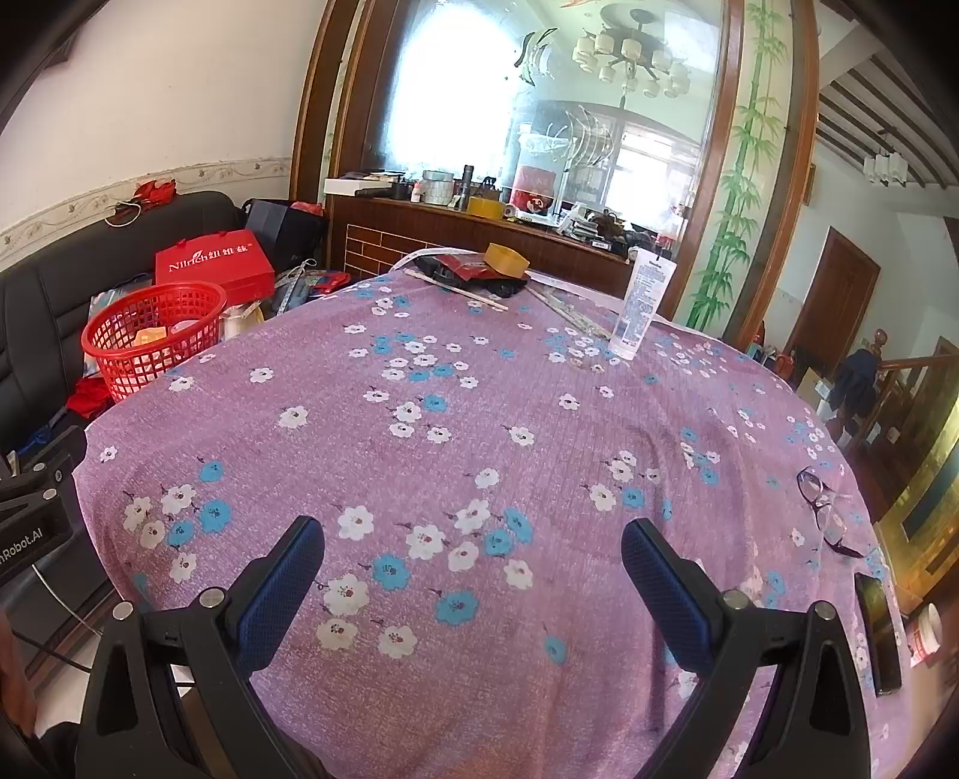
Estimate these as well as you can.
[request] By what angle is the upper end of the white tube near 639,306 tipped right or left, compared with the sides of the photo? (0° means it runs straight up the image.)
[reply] 21° right
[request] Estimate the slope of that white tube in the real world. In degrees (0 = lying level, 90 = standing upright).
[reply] 86°
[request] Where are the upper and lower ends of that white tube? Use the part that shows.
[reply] 657,254 and 618,357
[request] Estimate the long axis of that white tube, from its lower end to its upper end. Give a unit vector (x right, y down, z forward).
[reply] [0.24, -0.86, -0.44]
